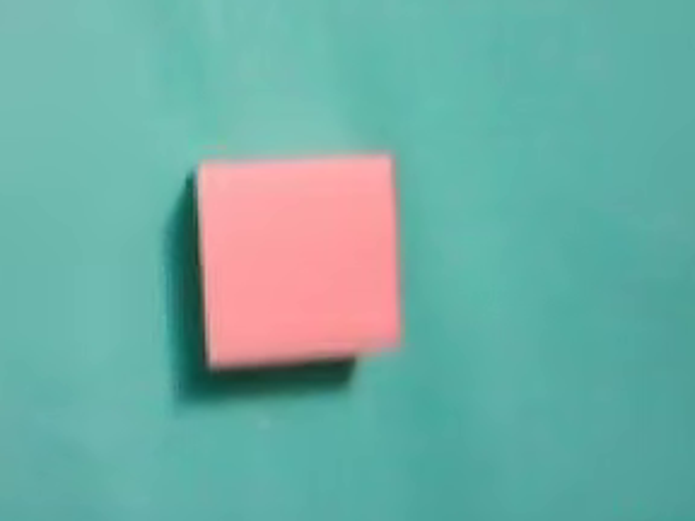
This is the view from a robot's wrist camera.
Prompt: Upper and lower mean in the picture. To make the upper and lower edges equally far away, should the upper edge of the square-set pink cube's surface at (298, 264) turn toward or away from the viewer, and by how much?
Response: Turn it 3° away from the viewer.

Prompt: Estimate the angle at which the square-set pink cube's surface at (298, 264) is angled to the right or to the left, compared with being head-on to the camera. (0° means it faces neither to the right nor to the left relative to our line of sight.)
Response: 8° right.

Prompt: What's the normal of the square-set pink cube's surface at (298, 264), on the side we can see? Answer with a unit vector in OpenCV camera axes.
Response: (0.18, 0.06, -0.98)

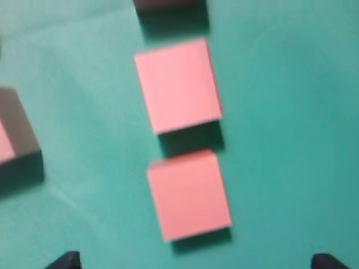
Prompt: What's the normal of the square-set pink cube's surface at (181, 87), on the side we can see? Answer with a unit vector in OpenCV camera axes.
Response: (0.03, 0.05, -1.00)

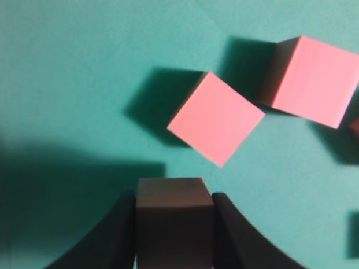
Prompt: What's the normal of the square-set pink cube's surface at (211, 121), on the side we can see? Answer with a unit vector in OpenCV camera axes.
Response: (-0.04, 0.18, -0.98)

